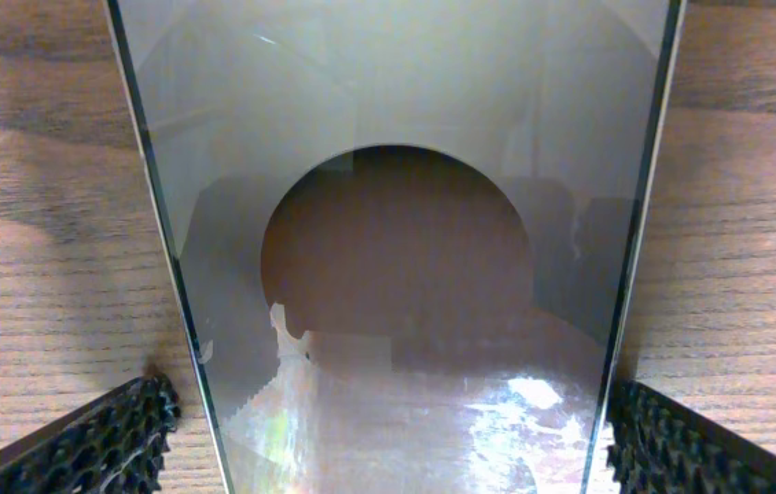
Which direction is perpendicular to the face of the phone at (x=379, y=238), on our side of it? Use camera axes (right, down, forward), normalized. (-0.01, 0.42, -0.91)
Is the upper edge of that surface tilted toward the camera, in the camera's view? yes
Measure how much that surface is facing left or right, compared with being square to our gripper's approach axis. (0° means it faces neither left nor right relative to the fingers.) 1 degree right
